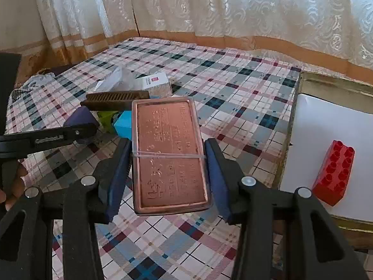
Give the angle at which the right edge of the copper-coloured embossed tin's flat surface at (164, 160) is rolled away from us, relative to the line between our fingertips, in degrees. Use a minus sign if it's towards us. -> -1
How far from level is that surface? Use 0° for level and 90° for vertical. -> 21°.
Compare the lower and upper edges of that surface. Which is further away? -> Upper.
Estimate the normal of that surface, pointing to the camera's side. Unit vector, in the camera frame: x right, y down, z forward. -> x=0.07, y=-0.42, z=-0.91
